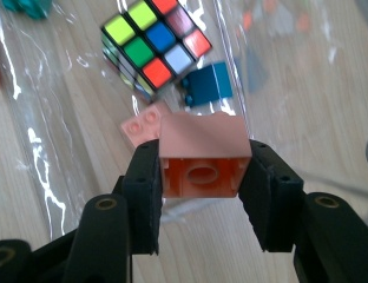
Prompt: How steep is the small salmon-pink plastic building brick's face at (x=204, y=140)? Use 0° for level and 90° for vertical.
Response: 34°.

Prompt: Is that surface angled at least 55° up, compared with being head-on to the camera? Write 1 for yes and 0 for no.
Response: 0

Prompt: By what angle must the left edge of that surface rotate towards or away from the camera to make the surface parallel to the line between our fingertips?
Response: 0°.

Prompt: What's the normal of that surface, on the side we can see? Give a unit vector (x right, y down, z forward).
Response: x=0.03, y=-0.52, z=-0.85

